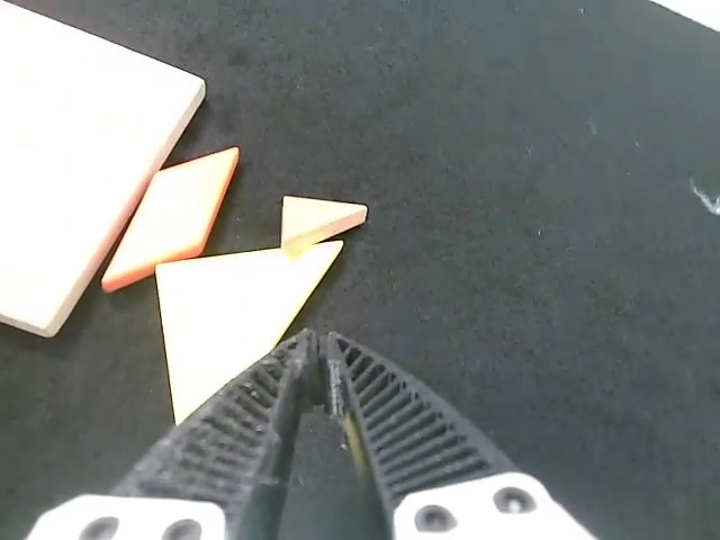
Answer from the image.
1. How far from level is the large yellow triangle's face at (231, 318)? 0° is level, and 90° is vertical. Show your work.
Normal (right, down, forward): [0.27, -0.41, -0.87]
Up: [0.28, -0.40, -0.87]
Result: 1 deg
